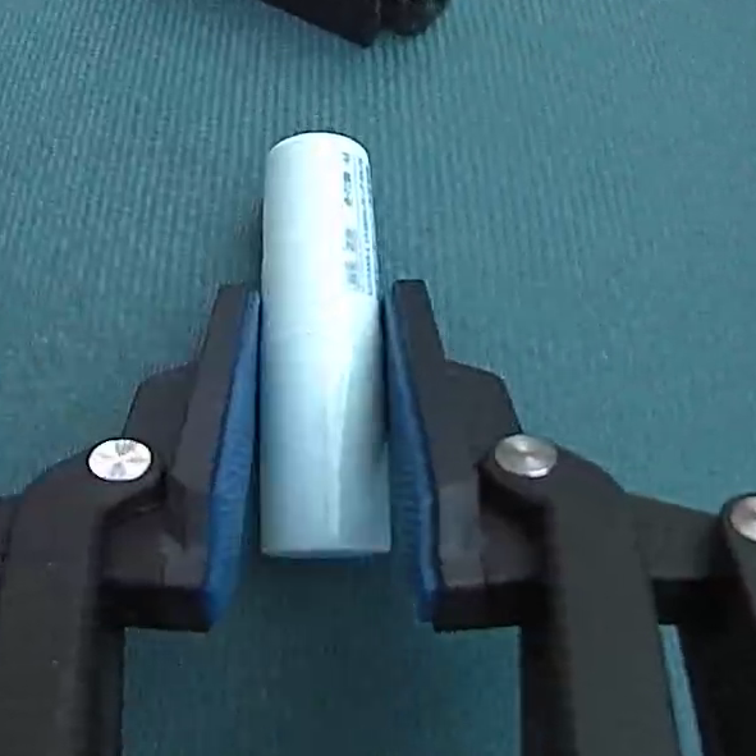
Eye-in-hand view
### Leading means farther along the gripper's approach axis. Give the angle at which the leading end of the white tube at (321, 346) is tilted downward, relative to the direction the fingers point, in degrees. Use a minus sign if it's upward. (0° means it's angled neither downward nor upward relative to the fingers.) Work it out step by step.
Ends: upper (318, 134); lower (325, 557)
Axis, lower to upper (right, down, forward): (-0.05, -0.94, 0.33)
Fingers: (-0.07, -0.56, 0.82)
Result: -36

